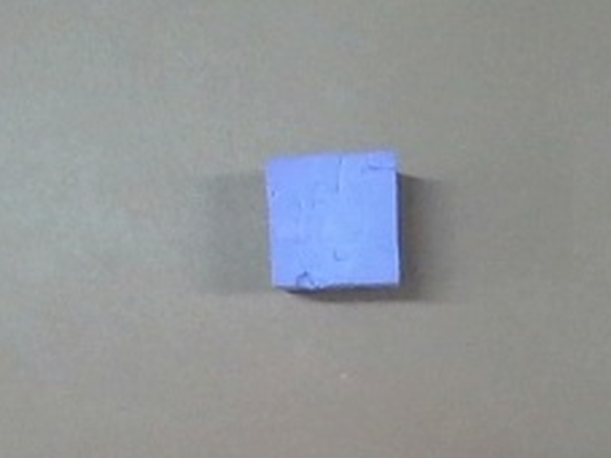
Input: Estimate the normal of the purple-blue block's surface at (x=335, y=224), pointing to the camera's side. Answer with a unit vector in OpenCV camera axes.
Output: x=-0.06, y=-0.08, z=-0.99
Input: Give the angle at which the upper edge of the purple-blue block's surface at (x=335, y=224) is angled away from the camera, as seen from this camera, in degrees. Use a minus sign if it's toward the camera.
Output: 5
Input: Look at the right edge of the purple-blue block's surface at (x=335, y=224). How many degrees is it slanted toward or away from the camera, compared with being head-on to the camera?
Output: 2° toward.
